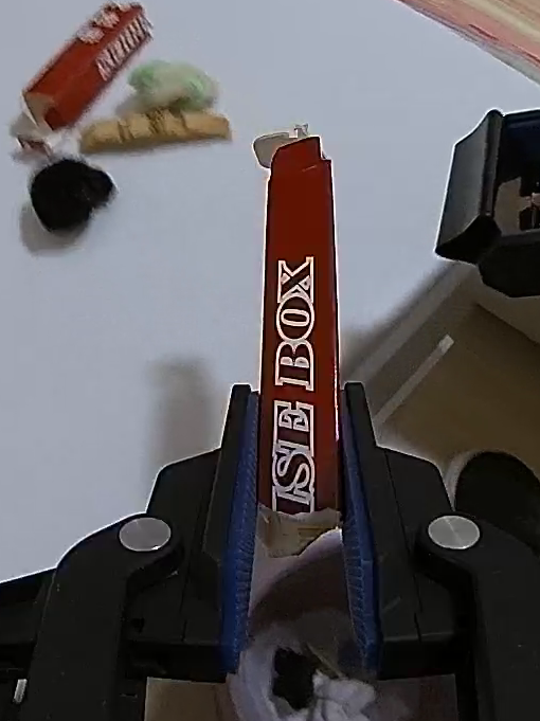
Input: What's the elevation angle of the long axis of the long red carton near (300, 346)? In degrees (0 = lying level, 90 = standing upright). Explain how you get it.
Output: Ends: lower (296, 555); upper (304, 135)
Axis, upper to lower (right, down, forward): (-0.04, 0.92, -0.40)
Up: (0.07, -0.46, -0.89)
Result: 4 deg.
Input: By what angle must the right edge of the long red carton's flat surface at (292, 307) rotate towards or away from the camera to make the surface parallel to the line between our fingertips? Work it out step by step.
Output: Normal (right, down, forward): (-0.11, -0.40, -0.91)
Line between the fingertips: (1.00, 0.01, -0.03)
Result: Turn it away from the camera by 5 deg.
